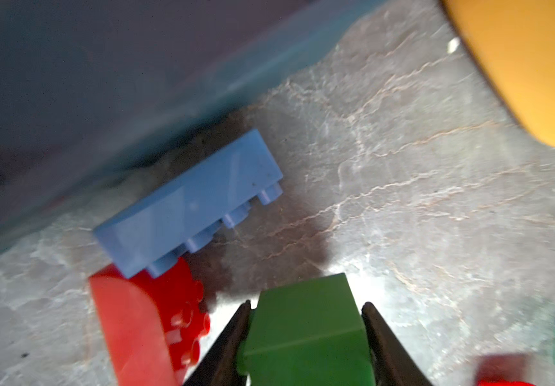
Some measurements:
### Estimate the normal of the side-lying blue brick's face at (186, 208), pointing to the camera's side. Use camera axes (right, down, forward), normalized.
(0.04, 0.14, -0.99)

